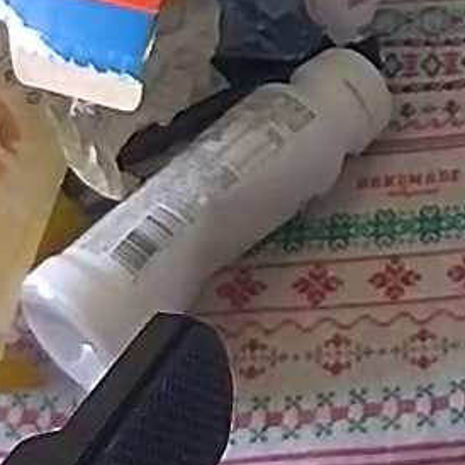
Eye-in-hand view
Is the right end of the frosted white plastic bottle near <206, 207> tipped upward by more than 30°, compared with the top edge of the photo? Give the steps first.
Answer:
Ends: right <378, 70>; left <38, 346>
Result: Yep
